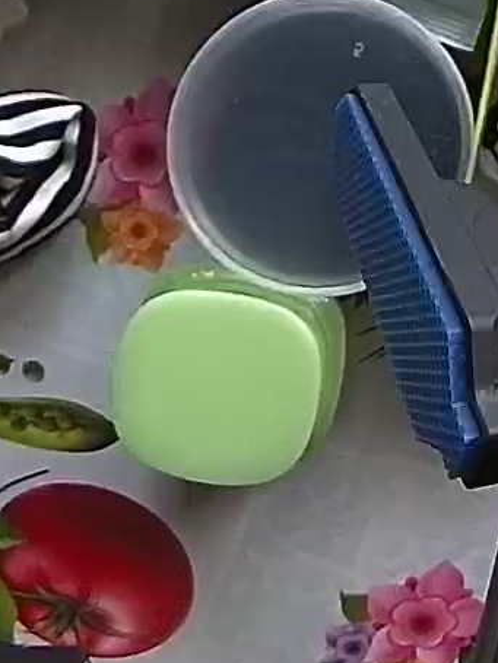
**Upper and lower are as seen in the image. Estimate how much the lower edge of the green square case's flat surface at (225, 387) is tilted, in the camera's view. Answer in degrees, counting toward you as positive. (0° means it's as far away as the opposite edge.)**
-13

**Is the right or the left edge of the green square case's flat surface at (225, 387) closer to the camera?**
Right

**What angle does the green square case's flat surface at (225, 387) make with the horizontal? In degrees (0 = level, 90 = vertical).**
1°

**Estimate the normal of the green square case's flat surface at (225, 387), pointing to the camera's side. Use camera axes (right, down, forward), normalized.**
[-0.15, 0.16, -0.97]

